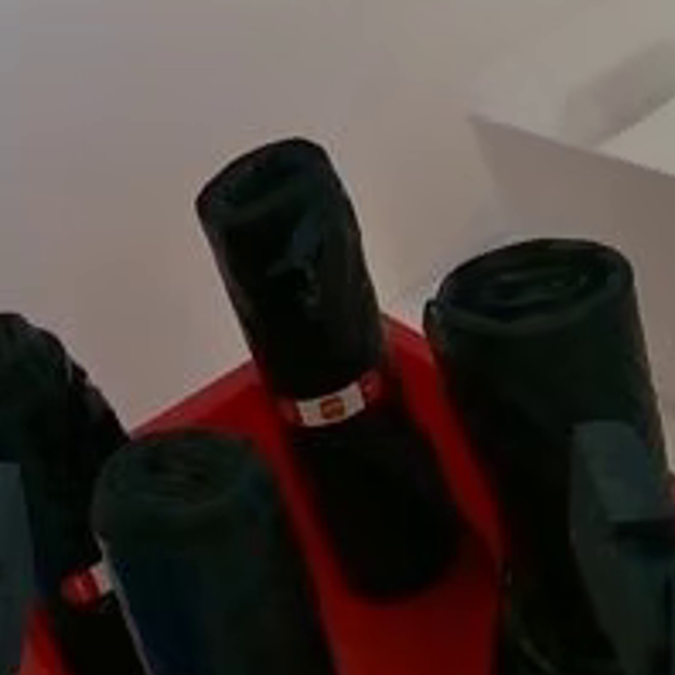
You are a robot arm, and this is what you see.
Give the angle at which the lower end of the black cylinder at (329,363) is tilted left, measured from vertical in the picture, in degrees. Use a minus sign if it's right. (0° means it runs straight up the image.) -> -20
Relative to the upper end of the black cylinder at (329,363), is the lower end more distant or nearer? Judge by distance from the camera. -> more distant
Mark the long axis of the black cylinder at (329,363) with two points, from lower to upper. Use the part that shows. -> (411,592) and (254,151)
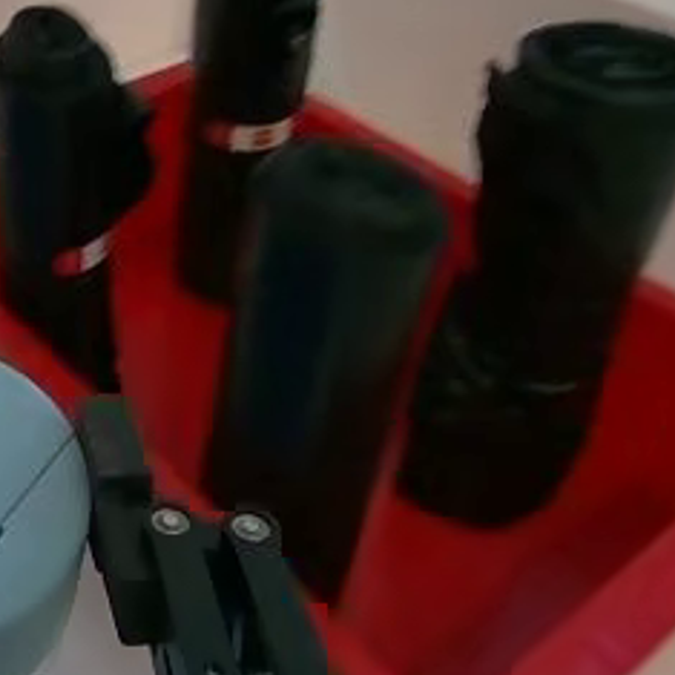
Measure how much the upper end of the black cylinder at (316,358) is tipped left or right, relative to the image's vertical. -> 11° right
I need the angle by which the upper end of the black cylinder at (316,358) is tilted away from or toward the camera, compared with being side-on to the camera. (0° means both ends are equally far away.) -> 43° toward
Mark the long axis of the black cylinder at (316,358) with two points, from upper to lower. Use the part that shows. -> (359,145) and (270,582)
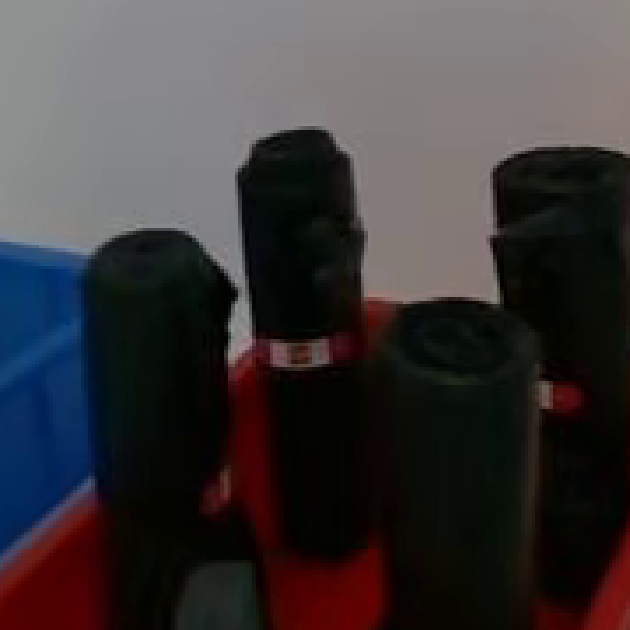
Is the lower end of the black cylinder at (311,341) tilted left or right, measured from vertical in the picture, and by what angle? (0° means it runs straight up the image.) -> 4° right
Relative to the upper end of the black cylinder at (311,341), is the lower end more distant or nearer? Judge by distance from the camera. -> more distant
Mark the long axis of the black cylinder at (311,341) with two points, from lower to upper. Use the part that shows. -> (325,559) and (297,130)
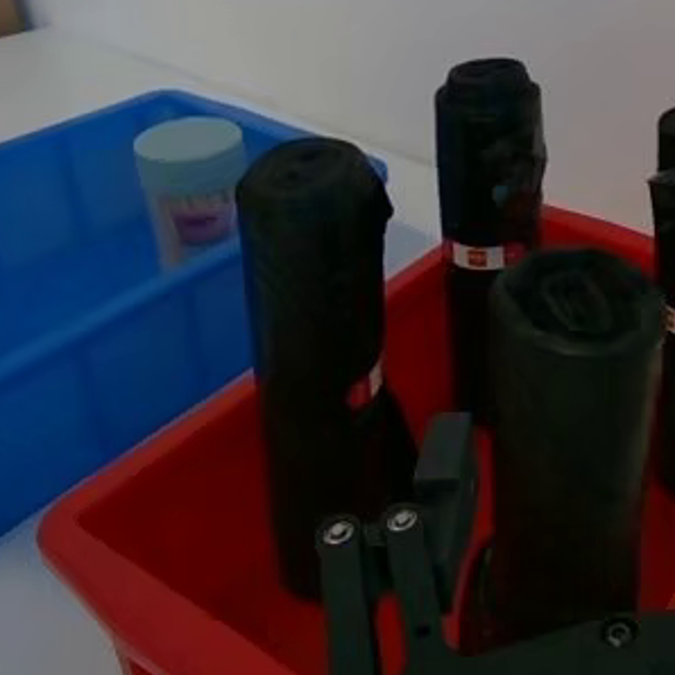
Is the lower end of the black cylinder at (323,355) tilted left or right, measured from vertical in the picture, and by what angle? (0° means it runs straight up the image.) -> 6° right
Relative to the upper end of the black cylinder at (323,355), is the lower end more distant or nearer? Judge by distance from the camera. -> more distant
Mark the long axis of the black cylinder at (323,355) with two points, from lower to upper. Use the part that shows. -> (348,589) and (300,139)
